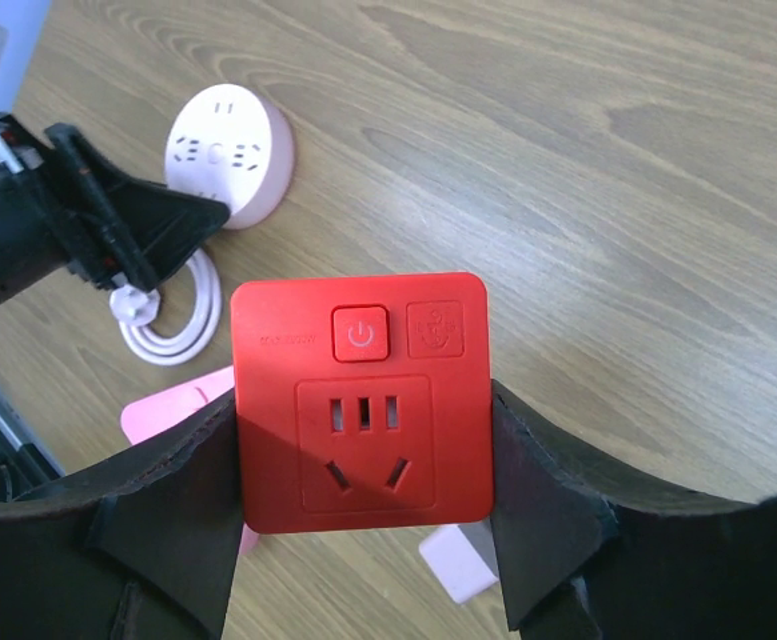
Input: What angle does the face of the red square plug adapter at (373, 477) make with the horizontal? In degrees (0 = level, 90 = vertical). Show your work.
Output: Normal (right, down, forward): (0.03, -0.01, -1.00)
Up: (-0.44, -0.04, -0.90)
Result: 28°.
